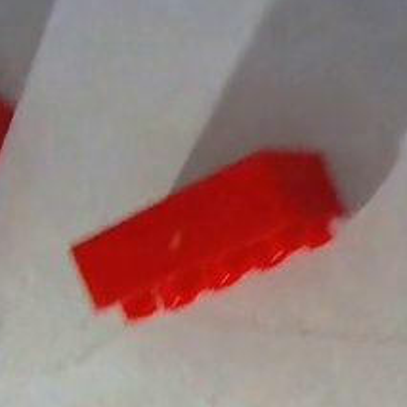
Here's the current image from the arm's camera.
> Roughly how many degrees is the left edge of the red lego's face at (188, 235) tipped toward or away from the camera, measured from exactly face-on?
away by 36°
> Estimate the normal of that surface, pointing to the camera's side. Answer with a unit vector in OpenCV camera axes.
x=-0.57, y=0.01, z=-0.82
